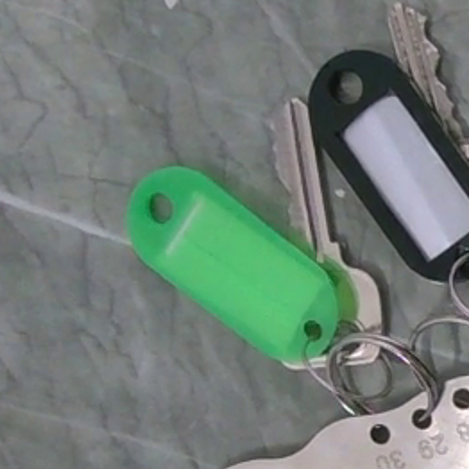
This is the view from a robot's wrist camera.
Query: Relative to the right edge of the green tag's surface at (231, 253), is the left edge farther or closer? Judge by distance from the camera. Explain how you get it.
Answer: Normal (right, down, forward): (-0.48, 0.11, -0.87)
Result: Farther.
